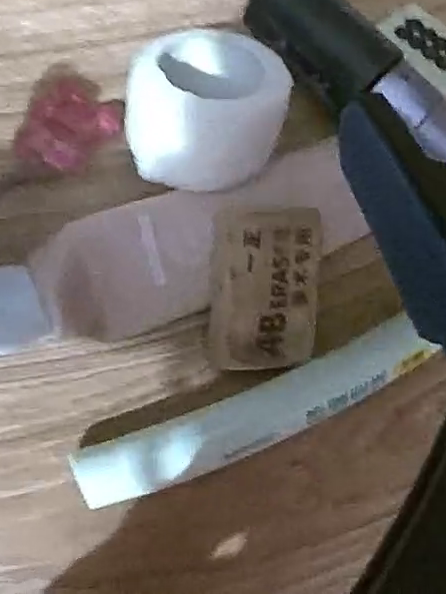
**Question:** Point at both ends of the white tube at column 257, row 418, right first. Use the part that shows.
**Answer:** column 427, row 329 and column 75, row 480

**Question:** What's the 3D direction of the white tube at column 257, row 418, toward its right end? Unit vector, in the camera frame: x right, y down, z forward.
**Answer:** x=0.90, y=-0.35, z=0.27

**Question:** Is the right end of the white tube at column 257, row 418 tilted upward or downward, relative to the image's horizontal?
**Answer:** Up

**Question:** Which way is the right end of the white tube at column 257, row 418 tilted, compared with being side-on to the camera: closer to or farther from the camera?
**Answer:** Farther

